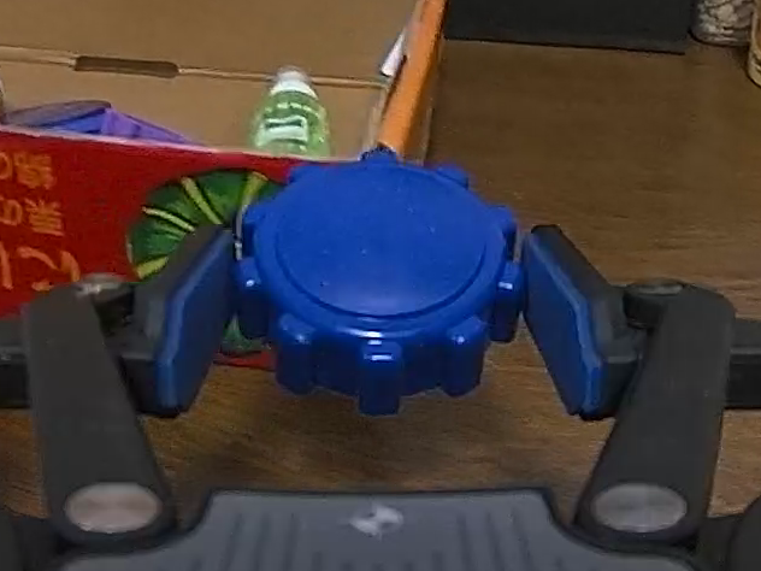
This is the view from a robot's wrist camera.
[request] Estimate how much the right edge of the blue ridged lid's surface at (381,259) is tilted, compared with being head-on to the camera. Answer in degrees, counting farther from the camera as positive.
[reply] 4
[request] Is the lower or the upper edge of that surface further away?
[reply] The upper edge
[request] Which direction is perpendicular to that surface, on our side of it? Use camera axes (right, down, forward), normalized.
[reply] x=0.06, y=-0.58, z=-0.81
